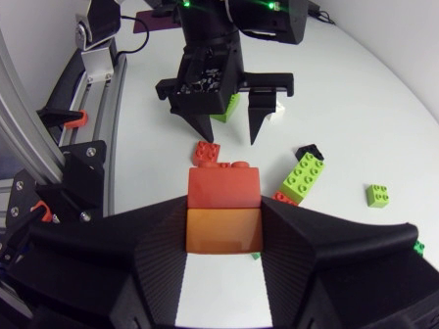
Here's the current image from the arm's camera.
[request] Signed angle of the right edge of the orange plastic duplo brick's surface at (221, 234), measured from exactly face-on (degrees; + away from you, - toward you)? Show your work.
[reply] Normal (right, down, forward): (-0.01, 0.02, -1.00)
Result: 0
